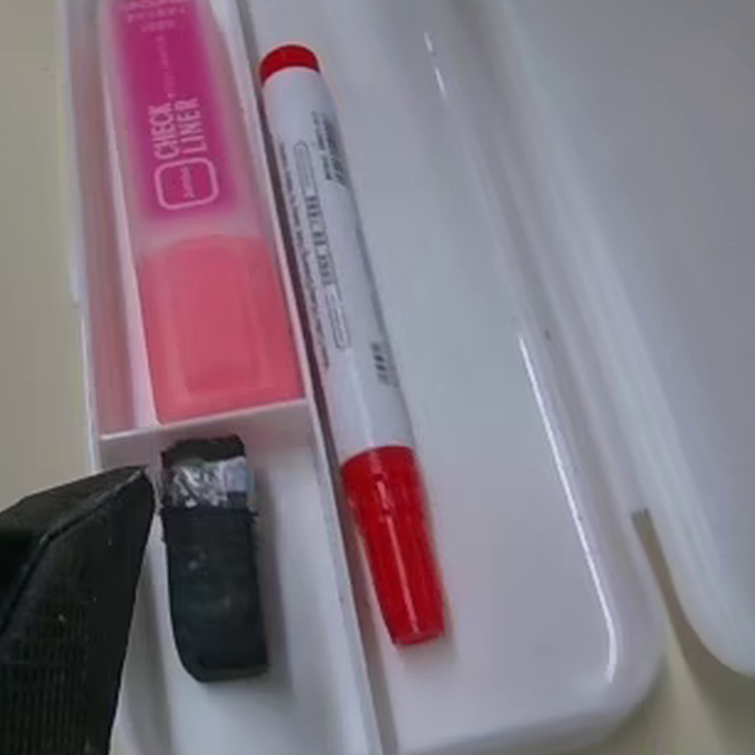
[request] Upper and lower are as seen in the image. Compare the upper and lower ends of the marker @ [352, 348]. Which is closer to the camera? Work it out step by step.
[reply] Ends: upper [283, 46]; lower [420, 642]
Axis, lower to upper (right, down, forward): (-0.21, -0.90, 0.39)
Result: Lower.
